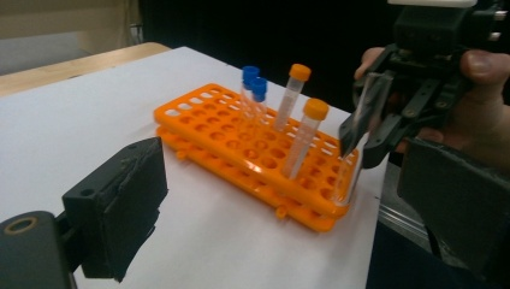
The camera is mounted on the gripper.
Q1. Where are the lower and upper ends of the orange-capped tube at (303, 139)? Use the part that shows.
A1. (286, 177) and (320, 100)

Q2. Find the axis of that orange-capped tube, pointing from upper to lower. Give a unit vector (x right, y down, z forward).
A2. (-0.23, 0.76, 0.60)

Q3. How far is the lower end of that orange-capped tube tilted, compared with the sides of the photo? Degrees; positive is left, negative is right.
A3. 23

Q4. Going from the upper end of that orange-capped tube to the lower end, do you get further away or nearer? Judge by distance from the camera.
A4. Further away

